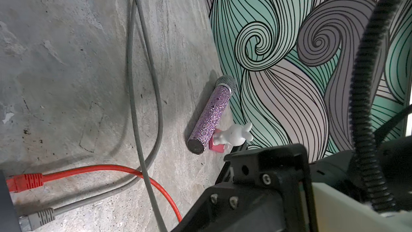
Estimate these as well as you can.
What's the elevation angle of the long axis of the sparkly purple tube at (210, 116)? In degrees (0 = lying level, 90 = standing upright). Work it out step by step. Ends: lower (192, 152); upper (230, 76)
Axis, upper to lower (right, down, forward): (-0.32, 0.56, -0.76)
Up: (0.89, -0.17, -0.42)
Result: 4 degrees.
